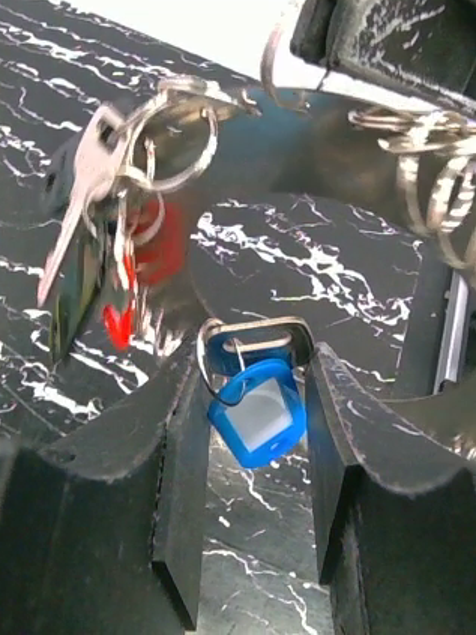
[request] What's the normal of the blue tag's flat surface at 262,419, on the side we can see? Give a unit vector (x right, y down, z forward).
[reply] [0.19, 0.22, -0.96]
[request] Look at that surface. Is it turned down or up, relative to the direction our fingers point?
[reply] Up
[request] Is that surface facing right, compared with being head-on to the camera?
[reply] Yes
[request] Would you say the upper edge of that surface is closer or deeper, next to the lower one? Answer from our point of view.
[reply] Closer
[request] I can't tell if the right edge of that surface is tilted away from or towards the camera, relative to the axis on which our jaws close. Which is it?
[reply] Away
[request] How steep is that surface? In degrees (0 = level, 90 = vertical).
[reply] 47 deg
